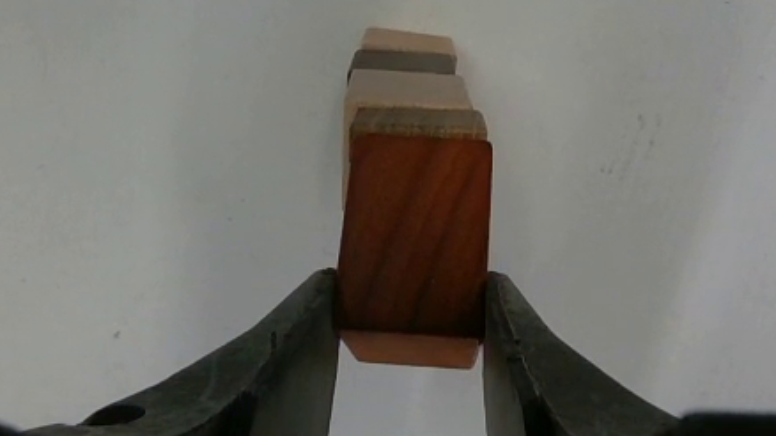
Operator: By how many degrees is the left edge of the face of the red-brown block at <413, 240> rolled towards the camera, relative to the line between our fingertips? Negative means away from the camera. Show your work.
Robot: Normal (right, down, forward): (-0.08, -0.17, -0.98)
Line between the fingertips: (1.00, 0.00, -0.08)
Result: 0
